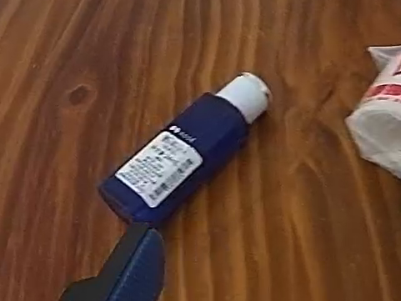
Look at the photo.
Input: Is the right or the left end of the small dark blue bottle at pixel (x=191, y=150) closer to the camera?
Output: The left end
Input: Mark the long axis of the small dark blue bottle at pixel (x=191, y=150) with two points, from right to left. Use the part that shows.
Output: (x=263, y=82) and (x=120, y=217)
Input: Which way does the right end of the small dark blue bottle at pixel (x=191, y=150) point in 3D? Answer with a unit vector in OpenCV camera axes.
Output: [0.66, -0.63, 0.40]
